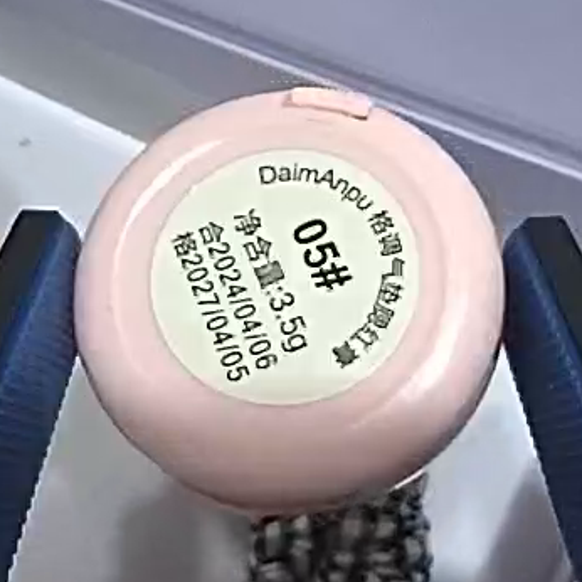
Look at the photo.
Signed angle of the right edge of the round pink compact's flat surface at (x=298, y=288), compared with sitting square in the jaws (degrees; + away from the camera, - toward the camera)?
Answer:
-8
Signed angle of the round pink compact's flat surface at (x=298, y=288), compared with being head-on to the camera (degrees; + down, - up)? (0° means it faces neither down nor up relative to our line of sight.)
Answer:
-17
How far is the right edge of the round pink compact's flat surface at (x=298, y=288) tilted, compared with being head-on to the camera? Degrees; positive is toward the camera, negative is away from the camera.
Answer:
8
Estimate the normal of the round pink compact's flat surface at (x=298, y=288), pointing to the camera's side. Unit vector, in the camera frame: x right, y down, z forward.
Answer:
[-0.14, -0.29, -0.95]
